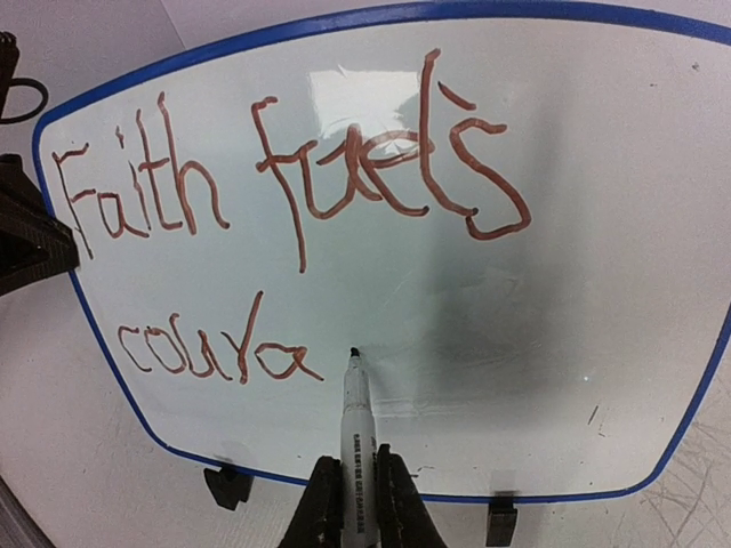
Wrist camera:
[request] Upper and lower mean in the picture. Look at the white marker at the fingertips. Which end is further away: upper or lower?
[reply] The upper end
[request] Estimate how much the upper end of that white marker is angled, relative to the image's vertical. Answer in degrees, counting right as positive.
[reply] -1
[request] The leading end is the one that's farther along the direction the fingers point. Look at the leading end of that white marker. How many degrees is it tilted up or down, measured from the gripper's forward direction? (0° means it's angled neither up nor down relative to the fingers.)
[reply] Down by 5 deg
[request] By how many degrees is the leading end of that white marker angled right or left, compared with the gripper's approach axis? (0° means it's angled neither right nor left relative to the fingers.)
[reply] Left by 1 deg
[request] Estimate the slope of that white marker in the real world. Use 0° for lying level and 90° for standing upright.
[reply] 35 deg
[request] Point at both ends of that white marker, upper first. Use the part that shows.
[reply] <356, 348> and <361, 547>
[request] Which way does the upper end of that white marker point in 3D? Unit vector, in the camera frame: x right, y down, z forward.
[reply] x=-0.04, y=-0.37, z=0.93
